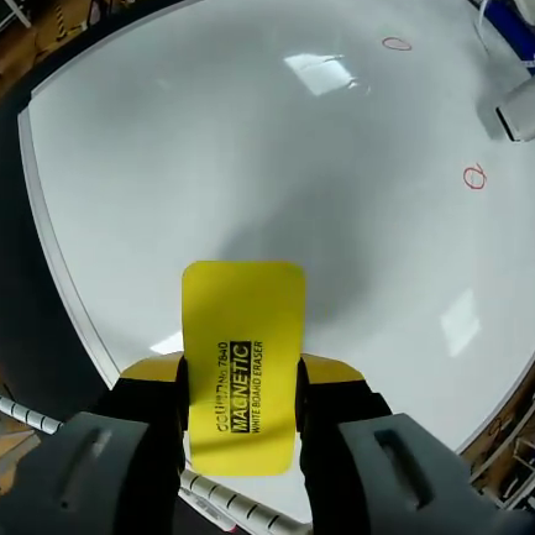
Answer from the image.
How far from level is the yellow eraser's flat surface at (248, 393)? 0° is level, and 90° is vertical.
4 degrees
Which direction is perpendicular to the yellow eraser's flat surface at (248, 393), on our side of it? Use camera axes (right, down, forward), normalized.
[0.13, 0.04, -0.99]
